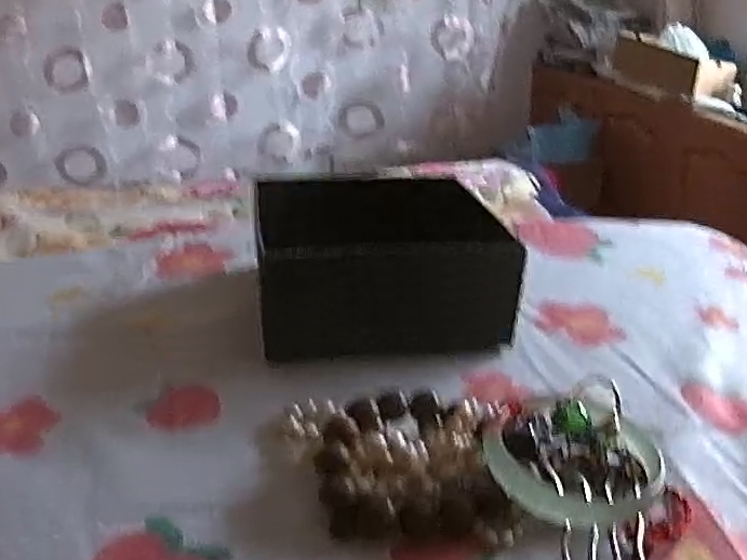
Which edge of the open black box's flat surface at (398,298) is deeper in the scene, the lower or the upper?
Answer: The lower edge.
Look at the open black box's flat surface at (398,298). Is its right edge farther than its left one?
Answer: Yes.
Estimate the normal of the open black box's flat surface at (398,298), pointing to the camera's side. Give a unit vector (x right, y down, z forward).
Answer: [0.18, 0.42, -0.89]
